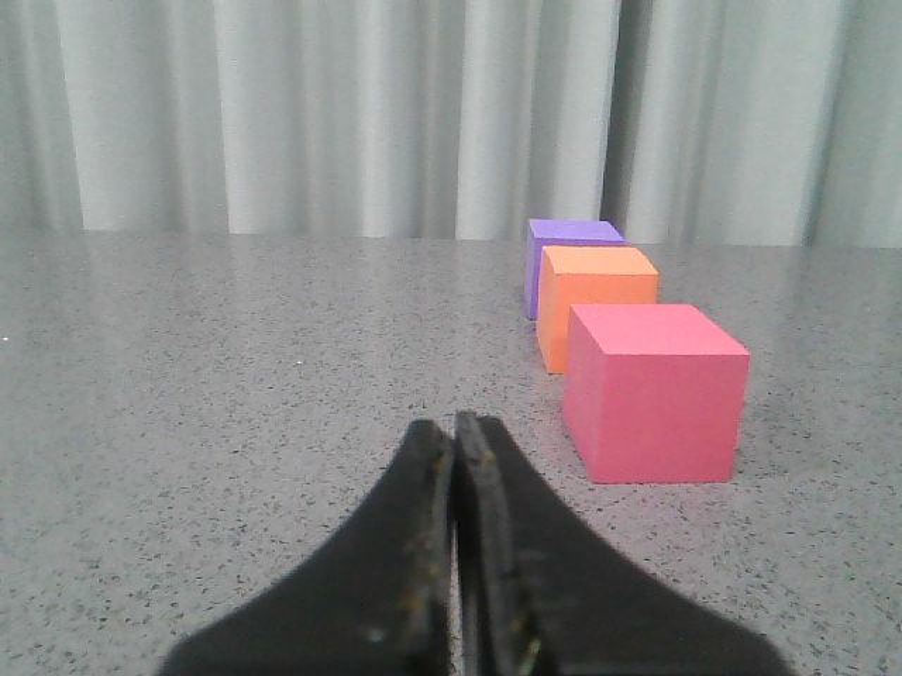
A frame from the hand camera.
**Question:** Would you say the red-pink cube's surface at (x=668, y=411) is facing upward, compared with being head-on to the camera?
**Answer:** No.

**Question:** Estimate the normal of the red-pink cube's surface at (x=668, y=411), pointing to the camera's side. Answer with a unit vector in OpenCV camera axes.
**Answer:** (0.05, 0.38, -0.92)

